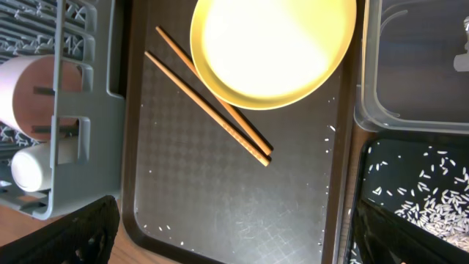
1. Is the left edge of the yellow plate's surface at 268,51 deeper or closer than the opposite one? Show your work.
Normal (right, down, forward): [-0.39, 0.02, -0.92]
Result: deeper
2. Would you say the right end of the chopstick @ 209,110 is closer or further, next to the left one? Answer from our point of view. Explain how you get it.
Ends: right 268,164; left 145,51
Axis, left to right (right, down, forward): [0.71, 0.65, -0.28]
Result: closer
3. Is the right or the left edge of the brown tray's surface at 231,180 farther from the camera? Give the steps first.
Normal (right, down, forward): [-0.40, 0.02, -0.92]
Result: the left edge
